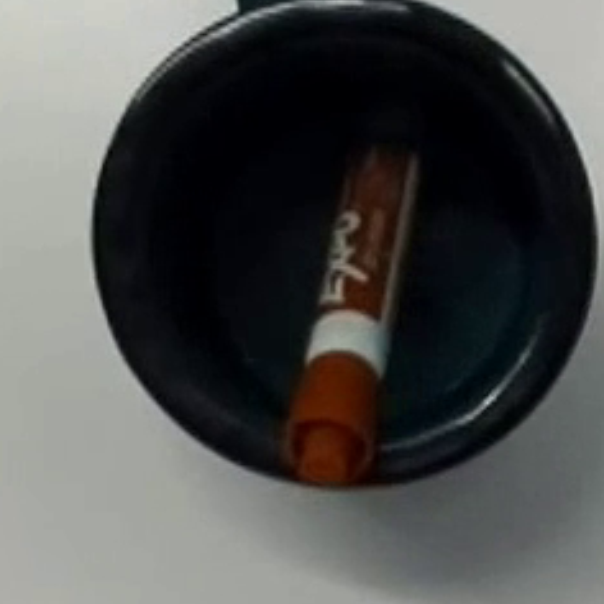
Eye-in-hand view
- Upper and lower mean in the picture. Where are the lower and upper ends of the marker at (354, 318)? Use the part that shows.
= (323, 487) and (385, 144)
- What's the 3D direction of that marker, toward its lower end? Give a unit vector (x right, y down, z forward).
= [-0.14, 0.65, -0.75]
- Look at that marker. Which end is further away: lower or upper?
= Upper
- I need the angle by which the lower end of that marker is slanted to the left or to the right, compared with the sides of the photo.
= 10 degrees left
